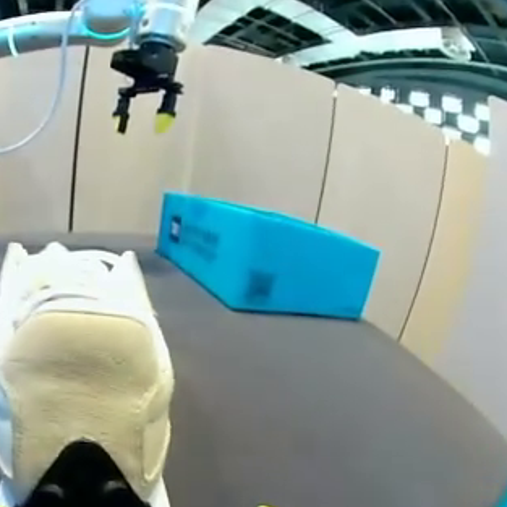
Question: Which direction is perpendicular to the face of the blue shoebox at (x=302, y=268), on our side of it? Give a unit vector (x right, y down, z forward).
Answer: [0.53, 0.25, -0.81]

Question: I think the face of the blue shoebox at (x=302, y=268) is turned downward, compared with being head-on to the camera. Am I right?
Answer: Yes.

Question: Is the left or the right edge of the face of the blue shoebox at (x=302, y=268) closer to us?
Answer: Left.

